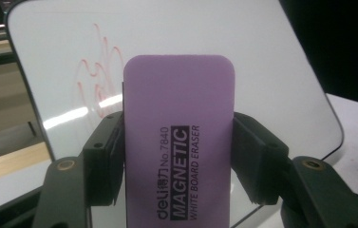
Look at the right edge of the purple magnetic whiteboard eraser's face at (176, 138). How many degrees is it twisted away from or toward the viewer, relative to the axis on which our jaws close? 3 degrees toward
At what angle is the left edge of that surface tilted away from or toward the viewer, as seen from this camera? 2 degrees toward
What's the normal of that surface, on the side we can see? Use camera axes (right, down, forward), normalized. [0.05, 0.00, -1.00]
